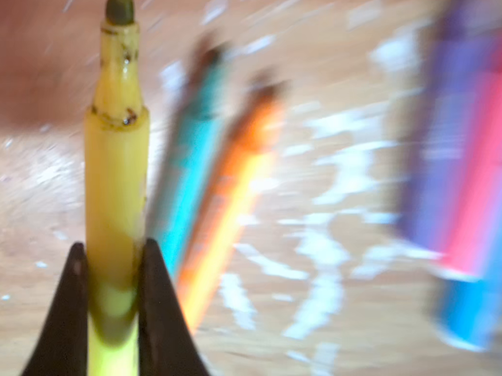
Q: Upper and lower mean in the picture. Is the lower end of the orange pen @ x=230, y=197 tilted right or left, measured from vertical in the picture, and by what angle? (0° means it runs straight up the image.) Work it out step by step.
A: Ends: lower x=181, y=324; upper x=275, y=83
Result: 21° left.
